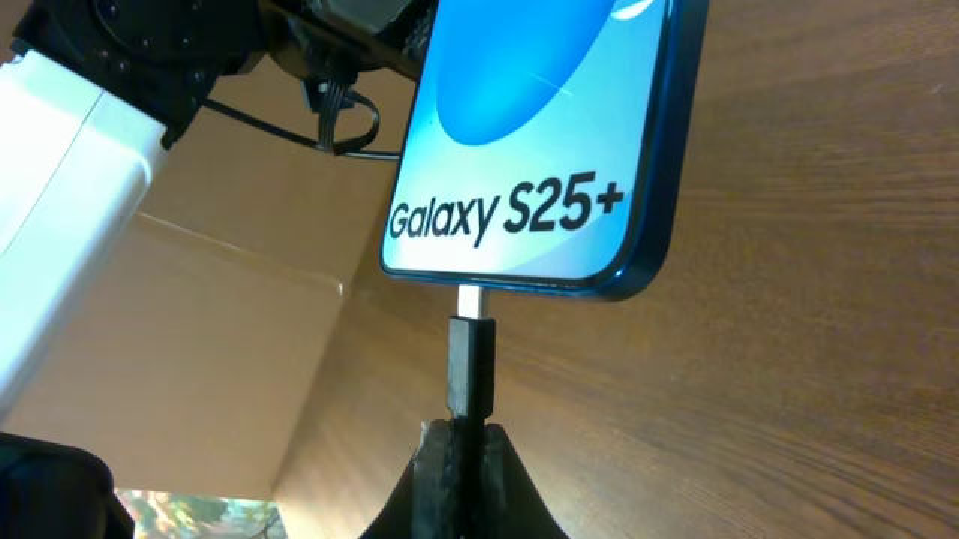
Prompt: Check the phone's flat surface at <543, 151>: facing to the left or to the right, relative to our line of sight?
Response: Left

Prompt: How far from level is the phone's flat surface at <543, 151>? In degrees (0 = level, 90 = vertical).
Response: 10 deg

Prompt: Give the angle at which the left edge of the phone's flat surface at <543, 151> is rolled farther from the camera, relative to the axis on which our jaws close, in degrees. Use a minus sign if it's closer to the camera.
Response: 46

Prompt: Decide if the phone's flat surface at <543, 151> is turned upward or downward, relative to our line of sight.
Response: Up

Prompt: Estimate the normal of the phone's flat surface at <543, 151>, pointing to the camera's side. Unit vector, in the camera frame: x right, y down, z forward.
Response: (-0.71, -0.22, -0.66)

